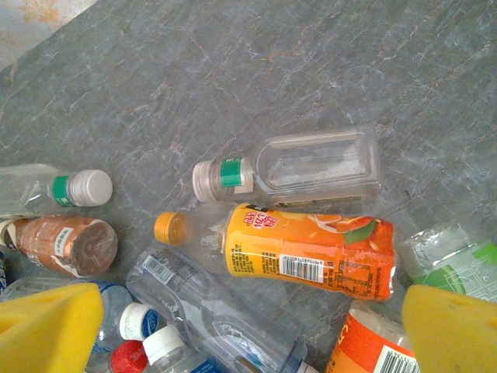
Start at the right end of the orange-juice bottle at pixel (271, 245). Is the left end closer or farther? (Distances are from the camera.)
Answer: farther
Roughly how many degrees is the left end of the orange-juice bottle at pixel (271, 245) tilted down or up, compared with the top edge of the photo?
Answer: up by 10 deg
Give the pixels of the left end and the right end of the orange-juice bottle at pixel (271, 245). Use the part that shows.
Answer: (155, 224) and (395, 266)
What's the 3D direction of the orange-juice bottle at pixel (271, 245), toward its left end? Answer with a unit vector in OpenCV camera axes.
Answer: x=-0.92, y=-0.10, z=0.37
